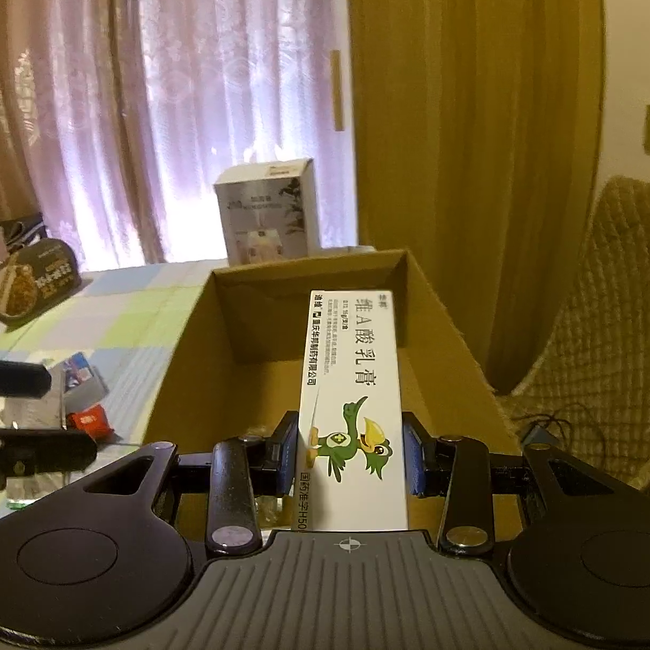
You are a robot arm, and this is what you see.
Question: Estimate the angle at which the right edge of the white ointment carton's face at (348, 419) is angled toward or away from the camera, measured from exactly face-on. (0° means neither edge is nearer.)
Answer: 2° toward.

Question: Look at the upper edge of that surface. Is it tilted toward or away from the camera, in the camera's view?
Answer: Away.

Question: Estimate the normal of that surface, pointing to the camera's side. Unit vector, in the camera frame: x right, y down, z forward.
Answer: x=-0.07, y=-0.67, z=-0.74

